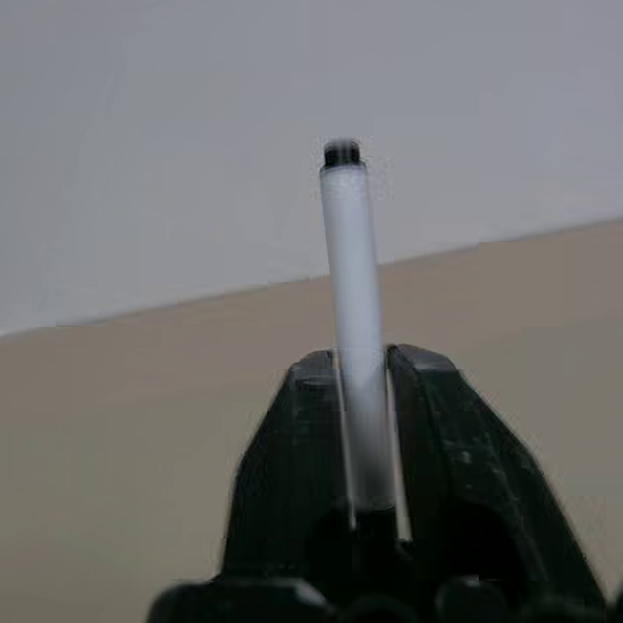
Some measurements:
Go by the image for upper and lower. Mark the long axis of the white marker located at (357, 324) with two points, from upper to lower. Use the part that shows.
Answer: (339, 141) and (376, 511)
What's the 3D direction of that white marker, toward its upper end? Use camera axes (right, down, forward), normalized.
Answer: [-0.10, -1.00, 0.02]
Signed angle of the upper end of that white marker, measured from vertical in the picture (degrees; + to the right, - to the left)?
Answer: -6
